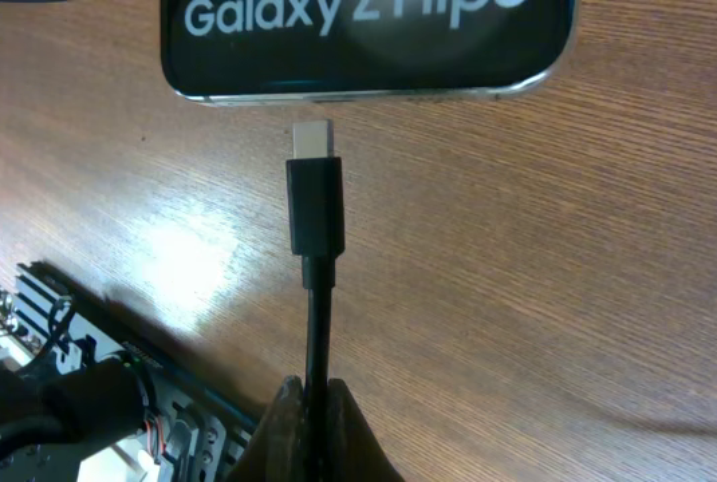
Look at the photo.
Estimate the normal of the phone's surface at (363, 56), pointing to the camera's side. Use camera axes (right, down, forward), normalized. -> [-0.26, 0.15, -0.95]
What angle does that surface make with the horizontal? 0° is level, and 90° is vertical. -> 10 degrees
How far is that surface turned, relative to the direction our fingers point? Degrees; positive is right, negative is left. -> -20
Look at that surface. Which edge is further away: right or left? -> left
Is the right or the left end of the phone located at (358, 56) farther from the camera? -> left
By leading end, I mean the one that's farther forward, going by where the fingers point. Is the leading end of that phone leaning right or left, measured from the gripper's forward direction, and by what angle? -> 70 degrees left
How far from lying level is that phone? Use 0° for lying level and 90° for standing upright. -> 10 degrees
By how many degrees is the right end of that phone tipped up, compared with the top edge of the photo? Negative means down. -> 1
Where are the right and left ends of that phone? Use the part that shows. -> (569, 53) and (161, 60)
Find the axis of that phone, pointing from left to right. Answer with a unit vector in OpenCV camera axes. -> [0.96, 0.12, -0.25]
